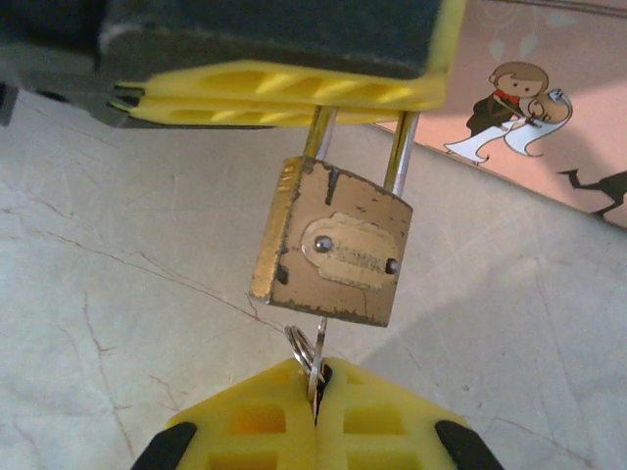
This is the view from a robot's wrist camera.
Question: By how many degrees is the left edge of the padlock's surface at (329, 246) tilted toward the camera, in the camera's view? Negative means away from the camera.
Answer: 34

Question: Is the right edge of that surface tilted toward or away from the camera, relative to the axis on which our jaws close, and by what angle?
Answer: 31 degrees away.

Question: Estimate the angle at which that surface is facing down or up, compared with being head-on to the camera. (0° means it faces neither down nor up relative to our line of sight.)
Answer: 2 degrees down.

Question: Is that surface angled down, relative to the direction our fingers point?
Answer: No.

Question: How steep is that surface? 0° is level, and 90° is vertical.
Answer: 32 degrees.

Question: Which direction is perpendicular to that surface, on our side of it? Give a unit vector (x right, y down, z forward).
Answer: (0.52, 0.00, -0.86)

